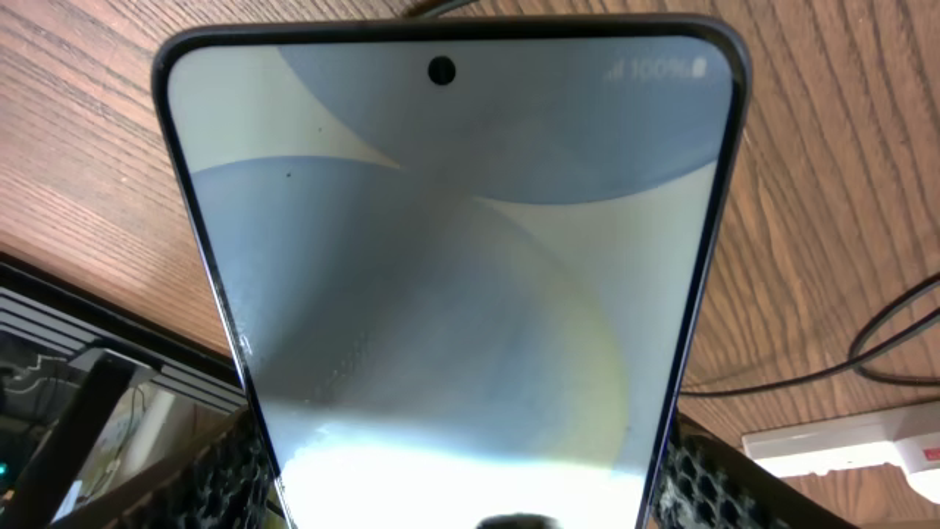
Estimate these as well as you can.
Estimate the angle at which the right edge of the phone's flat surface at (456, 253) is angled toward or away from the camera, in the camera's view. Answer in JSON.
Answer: {"direction": "toward", "degrees": 6}
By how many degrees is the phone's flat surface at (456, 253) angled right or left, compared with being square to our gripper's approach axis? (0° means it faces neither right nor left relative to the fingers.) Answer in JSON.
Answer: {"direction": "left", "degrees": 4}
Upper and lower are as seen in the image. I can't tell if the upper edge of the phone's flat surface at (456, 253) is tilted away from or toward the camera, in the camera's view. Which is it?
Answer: Toward.
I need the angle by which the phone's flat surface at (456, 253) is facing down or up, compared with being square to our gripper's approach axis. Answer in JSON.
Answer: {"direction": "down", "degrees": 1}
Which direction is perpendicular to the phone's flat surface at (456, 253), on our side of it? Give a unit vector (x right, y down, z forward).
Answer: [-0.07, 0.45, -0.89]
